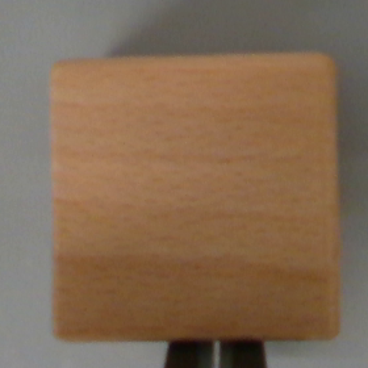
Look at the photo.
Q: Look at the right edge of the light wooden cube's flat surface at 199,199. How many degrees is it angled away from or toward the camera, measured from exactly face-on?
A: Toward by 3°
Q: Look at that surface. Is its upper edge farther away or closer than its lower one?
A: Closer
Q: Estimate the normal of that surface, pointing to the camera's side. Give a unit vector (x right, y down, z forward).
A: [-0.06, 0.17, -0.98]
